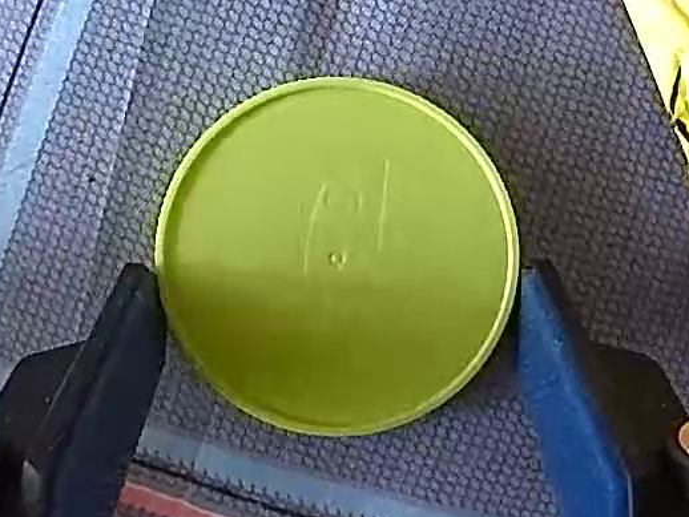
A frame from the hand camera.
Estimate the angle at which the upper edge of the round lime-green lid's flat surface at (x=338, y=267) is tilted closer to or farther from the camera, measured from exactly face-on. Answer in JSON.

{"direction": "closer", "degrees": 6}

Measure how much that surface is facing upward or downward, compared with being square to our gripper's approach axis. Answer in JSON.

{"direction": "up", "degrees": 22}

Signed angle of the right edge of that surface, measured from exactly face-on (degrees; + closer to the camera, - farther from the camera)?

3

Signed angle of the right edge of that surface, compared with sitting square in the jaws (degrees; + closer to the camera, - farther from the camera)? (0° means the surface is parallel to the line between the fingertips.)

3

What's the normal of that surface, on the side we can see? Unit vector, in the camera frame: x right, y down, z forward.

[-0.05, 0.09, -0.99]

